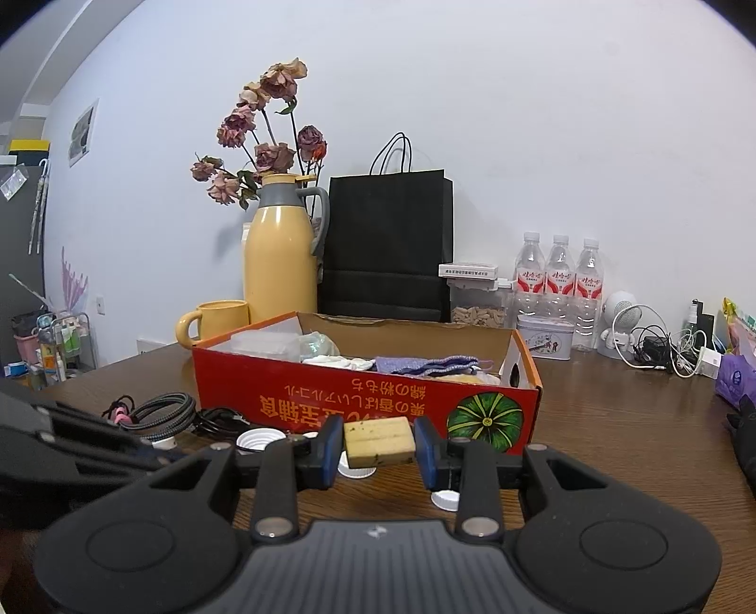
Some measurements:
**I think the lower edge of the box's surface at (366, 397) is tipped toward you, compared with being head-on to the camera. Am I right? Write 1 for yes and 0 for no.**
0

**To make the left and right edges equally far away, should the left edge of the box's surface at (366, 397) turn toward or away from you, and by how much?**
turn it toward me by 20 deg

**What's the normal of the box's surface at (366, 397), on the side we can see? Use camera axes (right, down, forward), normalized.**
(-0.29, 0.17, -0.94)

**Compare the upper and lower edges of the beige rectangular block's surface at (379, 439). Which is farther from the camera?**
upper

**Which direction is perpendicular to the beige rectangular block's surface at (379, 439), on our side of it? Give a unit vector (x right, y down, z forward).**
(-0.06, -0.91, -0.41)

